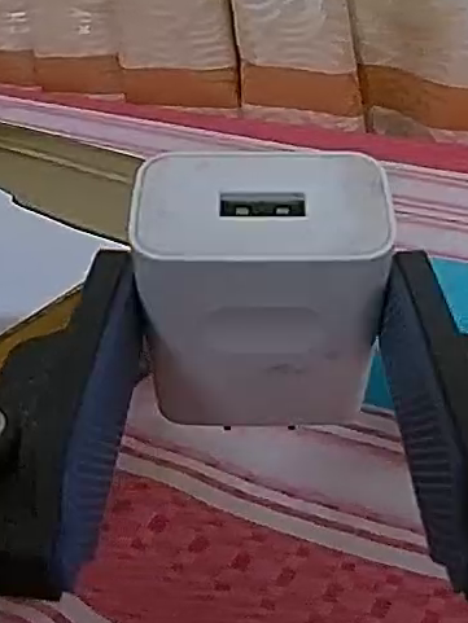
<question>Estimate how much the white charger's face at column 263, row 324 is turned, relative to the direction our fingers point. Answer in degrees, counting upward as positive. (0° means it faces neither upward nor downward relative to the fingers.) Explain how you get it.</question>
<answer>Normal (right, down, forward): (-0.04, 0.65, -0.76)
Fingers: (0.02, -0.54, 0.84)
Result: -8</answer>
